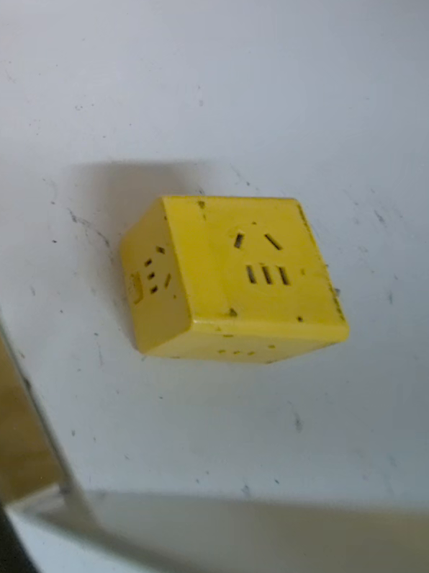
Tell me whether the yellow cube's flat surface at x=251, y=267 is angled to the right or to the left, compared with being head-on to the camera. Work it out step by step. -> Normal (right, down, forward): [0.43, -0.31, -0.85]
Result: right
